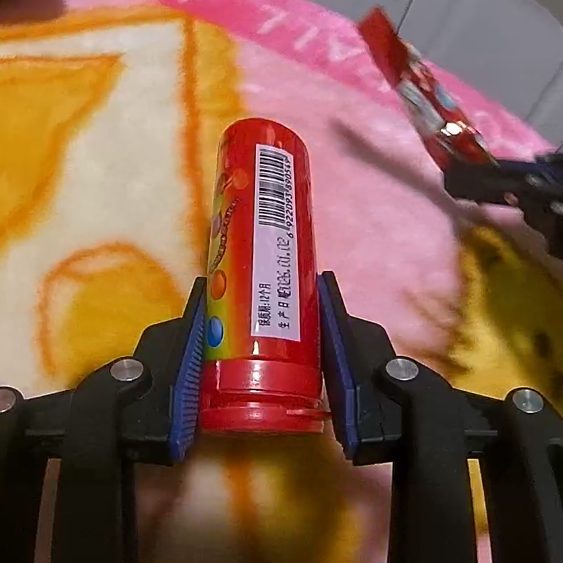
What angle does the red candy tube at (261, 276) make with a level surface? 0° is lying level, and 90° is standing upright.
6 degrees
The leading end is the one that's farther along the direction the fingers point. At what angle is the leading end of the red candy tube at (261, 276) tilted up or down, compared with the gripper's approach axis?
Up by 39 degrees
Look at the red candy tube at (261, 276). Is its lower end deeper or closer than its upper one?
Closer
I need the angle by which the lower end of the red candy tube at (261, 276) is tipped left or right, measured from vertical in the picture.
Left by 1 degree
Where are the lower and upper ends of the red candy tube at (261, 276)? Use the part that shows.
(258, 432) and (264, 118)
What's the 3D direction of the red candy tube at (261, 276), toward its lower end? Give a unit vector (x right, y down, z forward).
(0.01, 0.91, -0.40)
